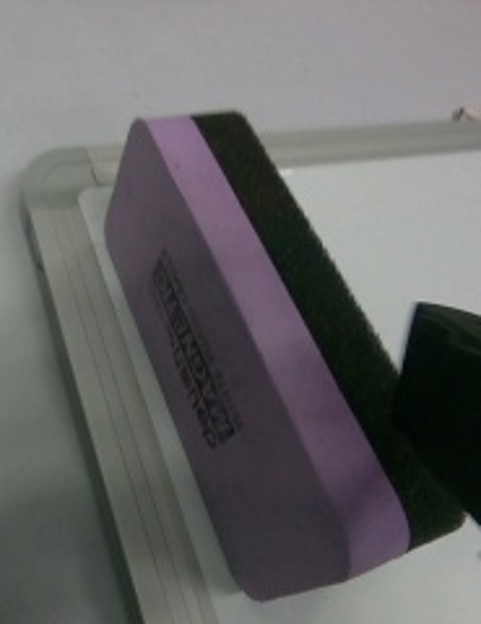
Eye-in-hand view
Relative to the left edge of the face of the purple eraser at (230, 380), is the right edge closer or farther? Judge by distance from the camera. Closer
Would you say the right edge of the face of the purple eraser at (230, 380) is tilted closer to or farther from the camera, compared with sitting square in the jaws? Closer
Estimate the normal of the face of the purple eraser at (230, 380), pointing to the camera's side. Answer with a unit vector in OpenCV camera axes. [-0.82, 0.17, -0.55]
